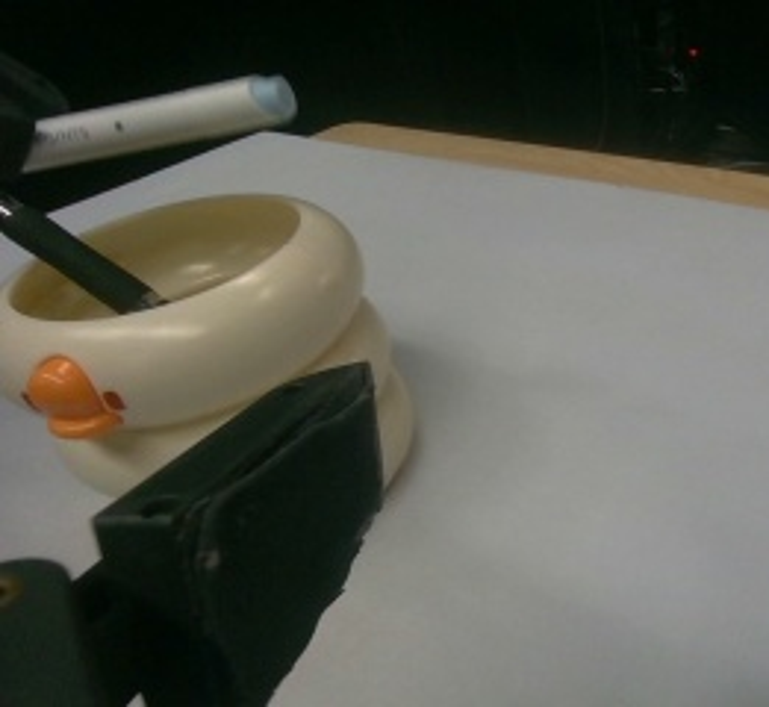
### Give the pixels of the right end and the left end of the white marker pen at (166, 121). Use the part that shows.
(293, 94) and (13, 151)

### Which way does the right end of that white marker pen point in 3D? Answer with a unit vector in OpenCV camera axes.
x=0.88, y=-0.14, z=-0.45

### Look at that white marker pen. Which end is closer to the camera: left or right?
right

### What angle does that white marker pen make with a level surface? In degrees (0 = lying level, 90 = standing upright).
6°

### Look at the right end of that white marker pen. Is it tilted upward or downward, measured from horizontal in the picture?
up

